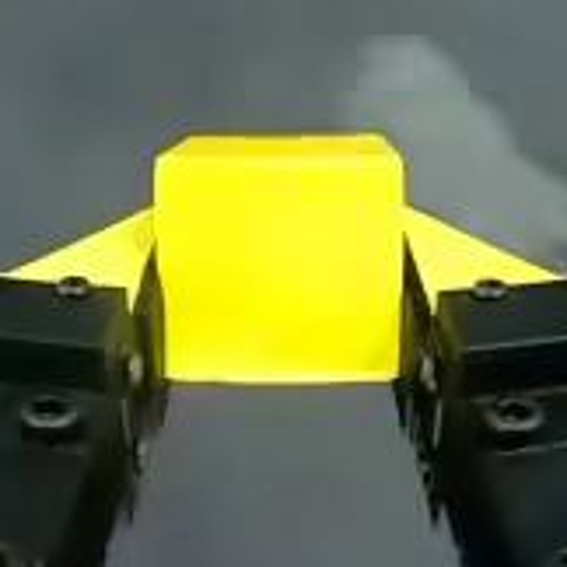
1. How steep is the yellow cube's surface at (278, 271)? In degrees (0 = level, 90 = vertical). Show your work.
Normal (right, down, forward): (-0.05, 0.30, -0.95)
Up: (-0.18, 0.11, -0.98)
Result: 13 degrees
